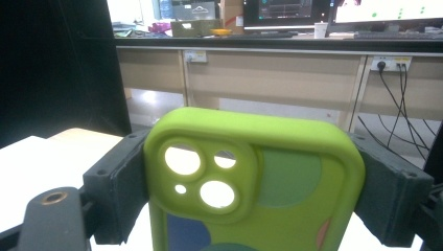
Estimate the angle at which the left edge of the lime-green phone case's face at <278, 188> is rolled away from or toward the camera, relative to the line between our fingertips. 6 deg away from the camera
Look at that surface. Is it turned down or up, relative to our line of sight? down
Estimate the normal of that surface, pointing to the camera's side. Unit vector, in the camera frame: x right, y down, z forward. x=-0.10, y=0.29, z=-0.95
